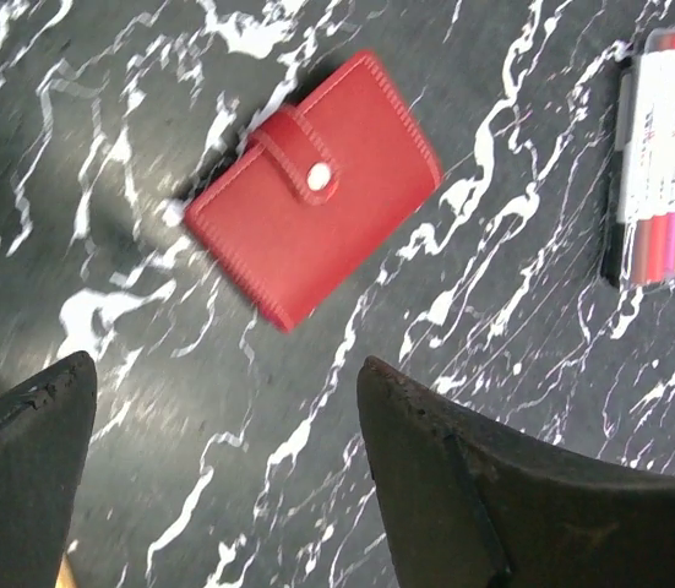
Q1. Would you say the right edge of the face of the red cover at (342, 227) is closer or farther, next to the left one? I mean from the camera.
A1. Farther

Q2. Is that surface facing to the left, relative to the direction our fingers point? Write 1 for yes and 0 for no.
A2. 0

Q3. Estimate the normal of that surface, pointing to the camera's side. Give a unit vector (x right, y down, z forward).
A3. (0.51, 0.22, -0.83)

